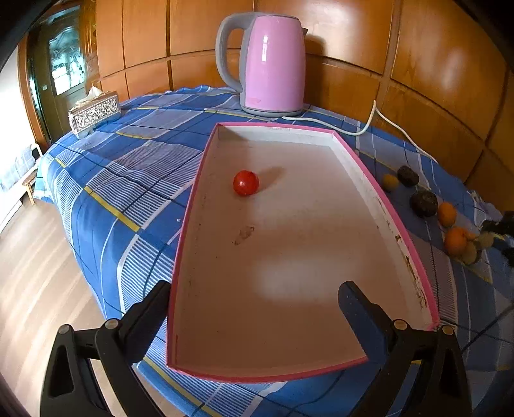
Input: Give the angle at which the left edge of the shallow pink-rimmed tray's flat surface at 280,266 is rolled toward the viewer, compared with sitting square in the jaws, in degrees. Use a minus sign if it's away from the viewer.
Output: 2
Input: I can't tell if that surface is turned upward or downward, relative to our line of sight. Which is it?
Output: Up.
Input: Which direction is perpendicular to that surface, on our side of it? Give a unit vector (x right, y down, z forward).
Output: x=0.05, y=-0.70, z=-0.71
